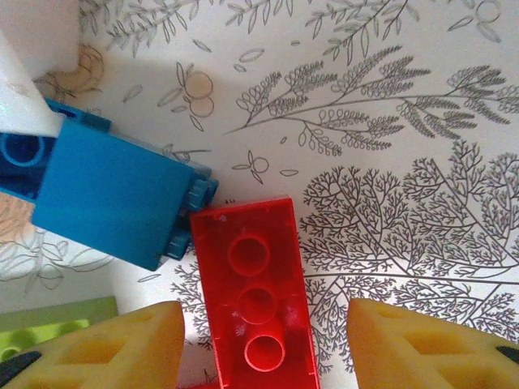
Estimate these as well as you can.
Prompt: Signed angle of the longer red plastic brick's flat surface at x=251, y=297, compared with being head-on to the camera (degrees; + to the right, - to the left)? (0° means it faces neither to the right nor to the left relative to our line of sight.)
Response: -4

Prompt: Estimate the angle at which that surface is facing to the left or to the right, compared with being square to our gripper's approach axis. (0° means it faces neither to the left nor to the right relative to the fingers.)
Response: 2 degrees left.

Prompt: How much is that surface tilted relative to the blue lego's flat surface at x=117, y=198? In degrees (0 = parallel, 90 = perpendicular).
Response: 1 degree.

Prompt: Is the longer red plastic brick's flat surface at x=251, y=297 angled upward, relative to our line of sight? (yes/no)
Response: No.

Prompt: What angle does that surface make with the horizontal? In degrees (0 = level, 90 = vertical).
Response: 1 degree.

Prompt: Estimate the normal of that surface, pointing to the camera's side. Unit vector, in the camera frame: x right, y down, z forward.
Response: (-0.03, 0.09, -1.00)

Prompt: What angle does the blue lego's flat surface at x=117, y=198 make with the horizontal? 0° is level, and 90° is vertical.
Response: 0 degrees.

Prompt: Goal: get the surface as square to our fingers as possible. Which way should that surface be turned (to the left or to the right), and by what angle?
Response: 0 degrees.

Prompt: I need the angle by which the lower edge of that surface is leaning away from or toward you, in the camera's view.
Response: 6 degrees away.

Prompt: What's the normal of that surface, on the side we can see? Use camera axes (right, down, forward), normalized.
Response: (-0.01, 0.09, -1.00)

